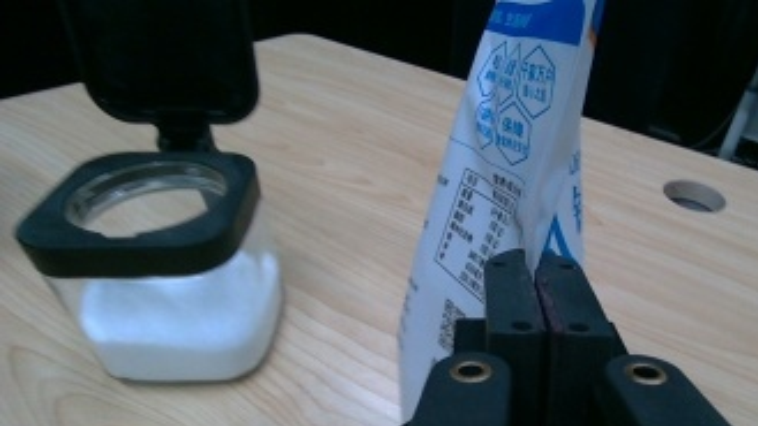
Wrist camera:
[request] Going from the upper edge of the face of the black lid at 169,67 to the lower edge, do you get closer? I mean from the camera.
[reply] No.
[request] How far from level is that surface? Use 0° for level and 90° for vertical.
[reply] 81 degrees.
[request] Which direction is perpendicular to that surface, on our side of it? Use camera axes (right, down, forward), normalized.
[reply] [-0.01, 0.41, -0.91]
